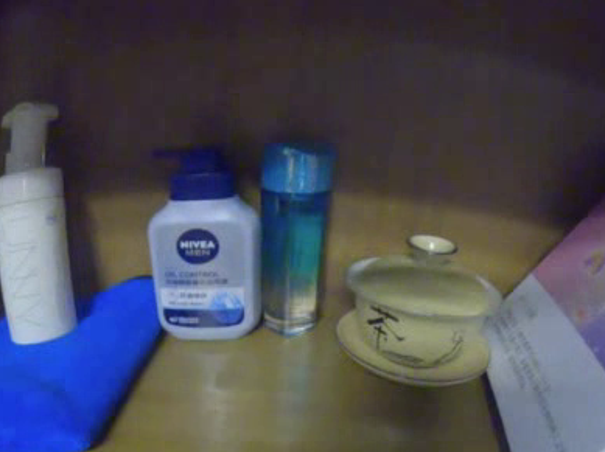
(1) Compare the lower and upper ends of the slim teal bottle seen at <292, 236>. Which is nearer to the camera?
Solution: upper
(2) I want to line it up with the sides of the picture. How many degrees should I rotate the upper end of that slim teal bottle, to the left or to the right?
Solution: turn it left by 4 deg
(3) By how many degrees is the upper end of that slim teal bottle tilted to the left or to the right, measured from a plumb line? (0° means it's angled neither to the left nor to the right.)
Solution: left by 1 deg
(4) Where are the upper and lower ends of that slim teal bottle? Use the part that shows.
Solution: <300, 140> and <286, 334>
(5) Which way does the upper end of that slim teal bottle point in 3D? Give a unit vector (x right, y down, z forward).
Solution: (0.05, -0.97, -0.25)
